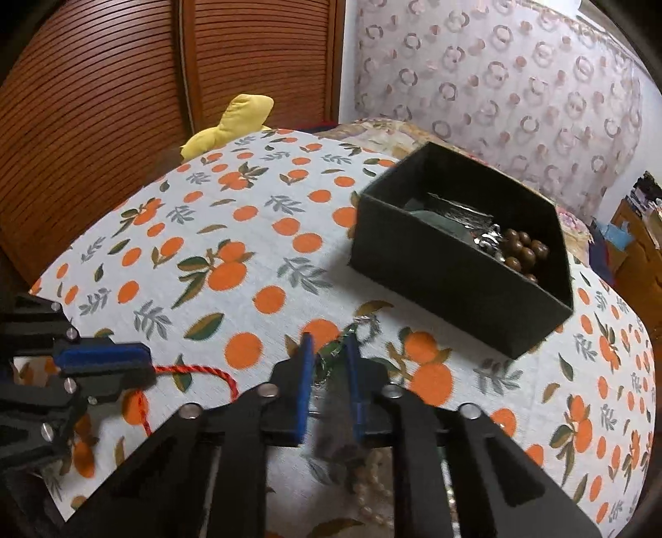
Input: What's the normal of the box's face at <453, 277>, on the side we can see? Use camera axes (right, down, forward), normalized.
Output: [-0.57, 0.62, -0.54]
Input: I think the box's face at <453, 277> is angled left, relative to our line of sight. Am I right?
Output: yes
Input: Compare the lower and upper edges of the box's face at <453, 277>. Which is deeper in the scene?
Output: lower
